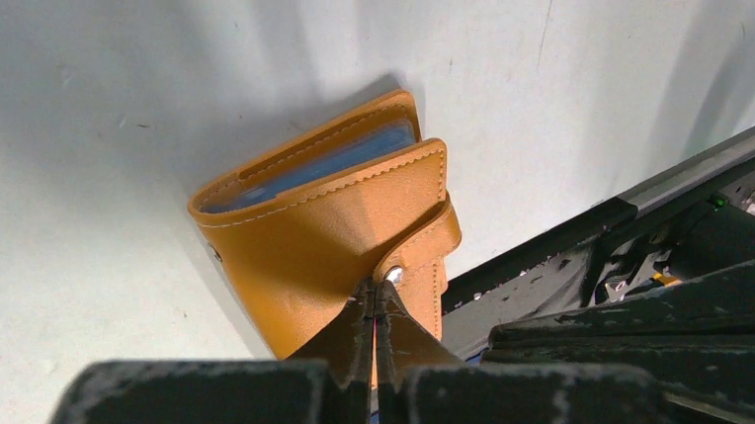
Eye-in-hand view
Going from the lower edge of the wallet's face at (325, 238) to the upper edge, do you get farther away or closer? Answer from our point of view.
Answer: Closer.
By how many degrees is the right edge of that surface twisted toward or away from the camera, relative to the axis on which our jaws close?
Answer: 27 degrees away from the camera.
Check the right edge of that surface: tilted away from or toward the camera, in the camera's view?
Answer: Away from the camera.
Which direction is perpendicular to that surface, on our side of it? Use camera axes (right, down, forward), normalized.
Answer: (0.45, 0.48, -0.75)
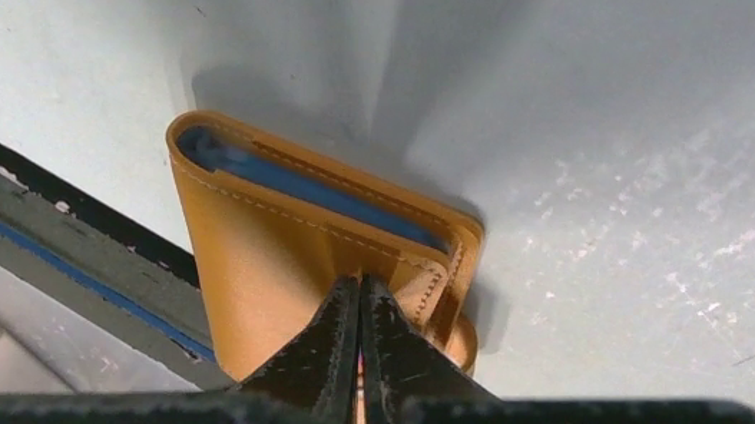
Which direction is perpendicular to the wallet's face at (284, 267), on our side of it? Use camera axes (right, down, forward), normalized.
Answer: (-0.36, 0.66, -0.66)
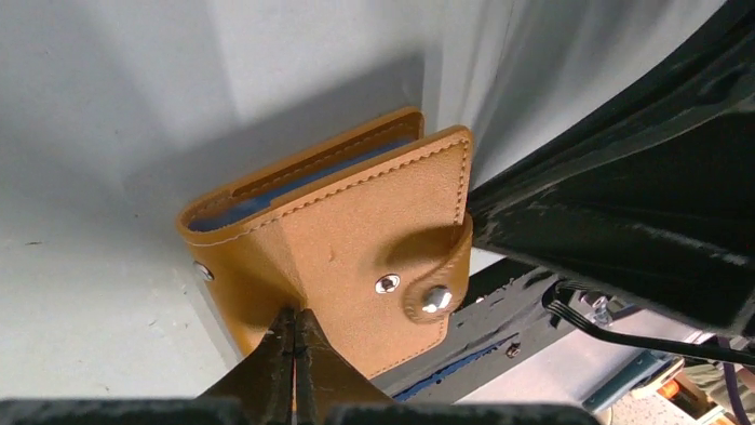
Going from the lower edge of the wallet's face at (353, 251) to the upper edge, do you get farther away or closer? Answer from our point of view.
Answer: Closer.
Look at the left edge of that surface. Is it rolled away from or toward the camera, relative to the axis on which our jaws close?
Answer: Toward the camera.
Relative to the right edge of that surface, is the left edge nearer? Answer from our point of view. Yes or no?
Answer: Yes.
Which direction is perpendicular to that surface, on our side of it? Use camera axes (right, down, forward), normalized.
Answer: (0.48, 0.56, -0.68)
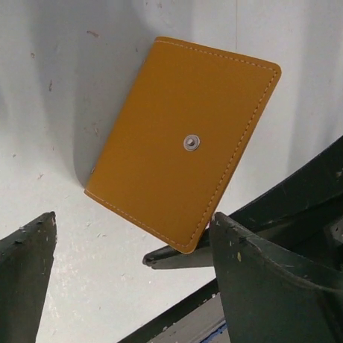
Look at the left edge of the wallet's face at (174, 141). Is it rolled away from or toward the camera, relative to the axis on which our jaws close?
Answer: Away from the camera.
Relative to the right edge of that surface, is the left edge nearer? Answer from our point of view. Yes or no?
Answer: No.
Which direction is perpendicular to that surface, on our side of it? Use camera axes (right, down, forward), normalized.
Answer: (-0.42, -0.21, -0.88)
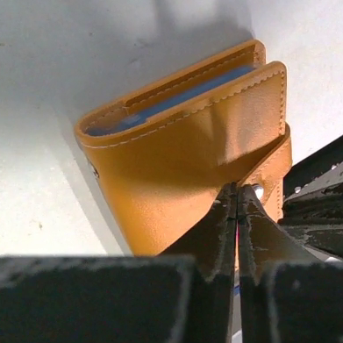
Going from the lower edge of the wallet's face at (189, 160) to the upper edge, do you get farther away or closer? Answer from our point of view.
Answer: Closer.
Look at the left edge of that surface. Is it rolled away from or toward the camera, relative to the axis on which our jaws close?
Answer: Toward the camera.
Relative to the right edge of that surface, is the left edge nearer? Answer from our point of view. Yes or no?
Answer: Yes.
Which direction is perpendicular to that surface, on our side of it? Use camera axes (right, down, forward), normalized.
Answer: (0.46, 0.53, -0.71)
